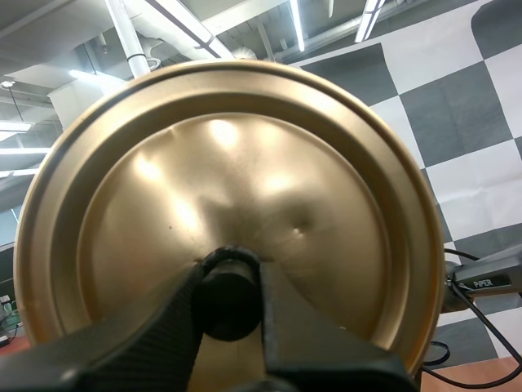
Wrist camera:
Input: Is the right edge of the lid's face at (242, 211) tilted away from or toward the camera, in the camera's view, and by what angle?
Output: Toward the camera by 4 degrees
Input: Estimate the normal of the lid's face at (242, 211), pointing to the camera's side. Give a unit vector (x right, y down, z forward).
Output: (-0.02, -0.01, -1.00)
